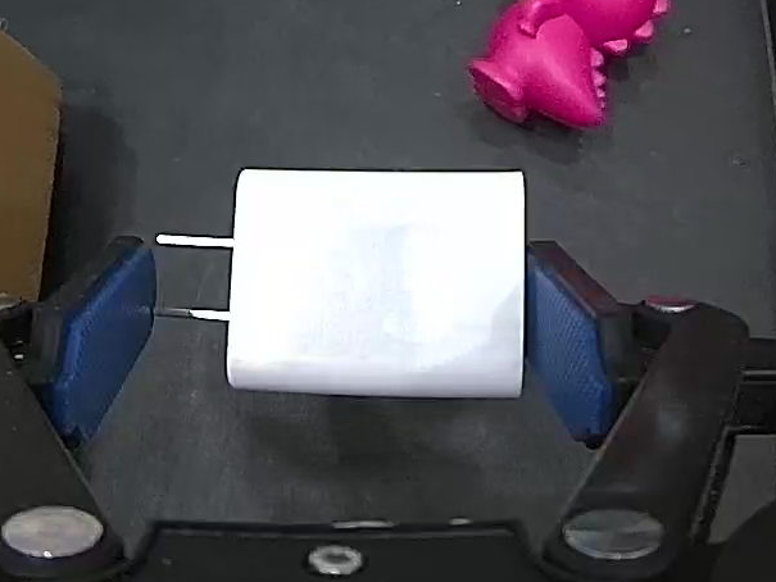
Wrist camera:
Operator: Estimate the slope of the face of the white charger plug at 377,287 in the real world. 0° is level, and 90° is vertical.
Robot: 1°
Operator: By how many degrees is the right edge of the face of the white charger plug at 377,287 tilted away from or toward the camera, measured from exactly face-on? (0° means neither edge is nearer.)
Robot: toward by 5°
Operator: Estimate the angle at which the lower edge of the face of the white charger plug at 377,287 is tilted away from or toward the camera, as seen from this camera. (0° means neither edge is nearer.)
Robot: toward by 8°
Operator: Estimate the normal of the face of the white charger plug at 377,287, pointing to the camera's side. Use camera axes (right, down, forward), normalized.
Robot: (-0.07, -0.13, -0.99)
